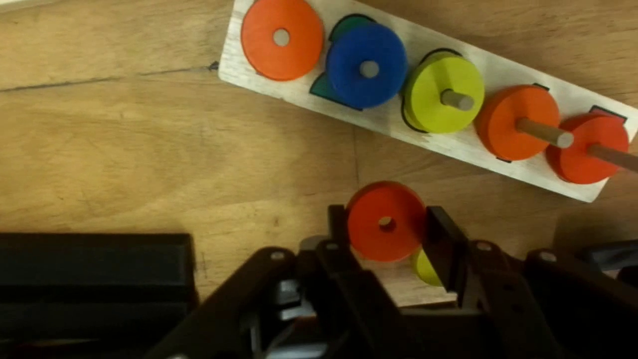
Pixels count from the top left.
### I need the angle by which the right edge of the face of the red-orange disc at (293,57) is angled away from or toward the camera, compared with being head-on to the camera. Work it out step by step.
Normal (right, down, forward): x=0.06, y=0.30, z=-0.95
Result: 0 degrees.

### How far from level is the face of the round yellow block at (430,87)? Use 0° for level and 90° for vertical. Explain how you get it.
Normal (right, down, forward): x=0.06, y=0.29, z=-0.95
Up: x=0.03, y=0.31, z=-0.95
Result: 2 degrees.

